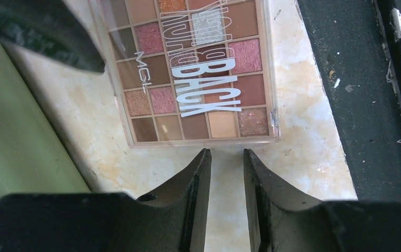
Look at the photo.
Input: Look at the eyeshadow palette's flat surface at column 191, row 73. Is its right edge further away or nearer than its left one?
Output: Nearer.
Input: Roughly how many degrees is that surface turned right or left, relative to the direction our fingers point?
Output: 17 degrees left.
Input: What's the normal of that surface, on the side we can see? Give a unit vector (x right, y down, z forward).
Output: (-0.36, 0.30, -0.89)
